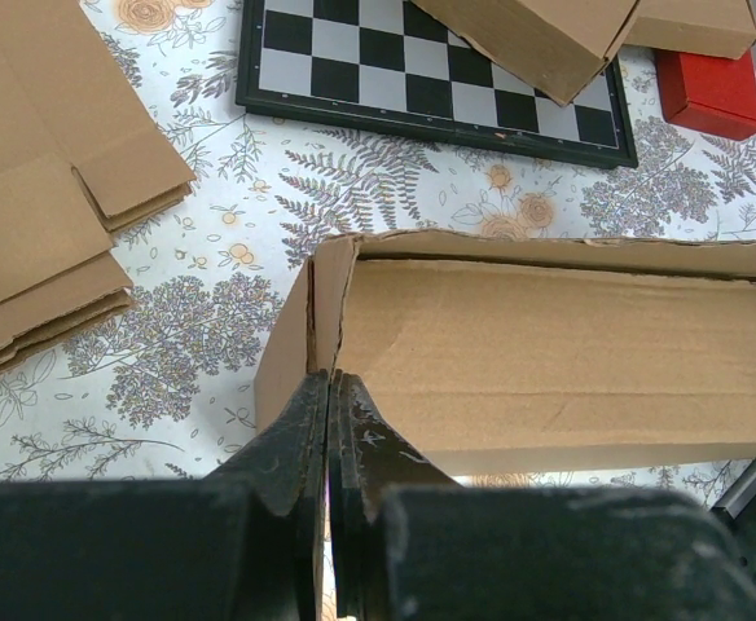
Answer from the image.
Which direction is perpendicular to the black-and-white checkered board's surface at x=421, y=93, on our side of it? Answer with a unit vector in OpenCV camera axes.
x=0.28, y=-0.31, z=-0.91
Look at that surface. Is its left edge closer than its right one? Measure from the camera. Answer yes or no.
Yes
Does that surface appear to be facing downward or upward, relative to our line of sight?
Up
